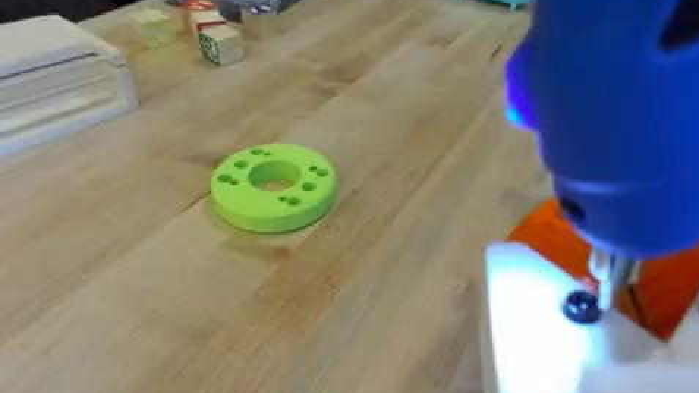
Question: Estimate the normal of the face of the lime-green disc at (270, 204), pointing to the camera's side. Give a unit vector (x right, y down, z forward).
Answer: (0.00, -0.76, -0.65)

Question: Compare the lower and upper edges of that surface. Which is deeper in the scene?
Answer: Upper

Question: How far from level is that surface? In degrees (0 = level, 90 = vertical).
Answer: 0°

